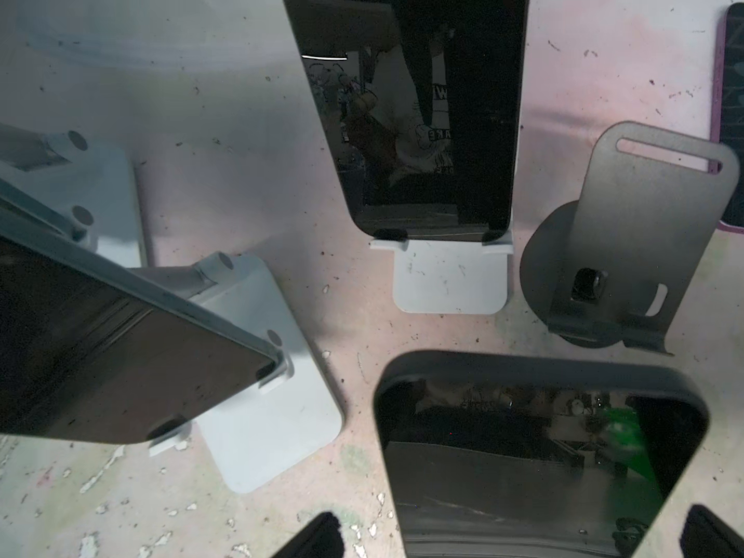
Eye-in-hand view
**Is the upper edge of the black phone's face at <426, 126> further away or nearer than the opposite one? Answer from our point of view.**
nearer

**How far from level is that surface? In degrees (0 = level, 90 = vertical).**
58°

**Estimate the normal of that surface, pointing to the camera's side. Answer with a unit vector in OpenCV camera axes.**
(-0.16, 0.70, -0.69)

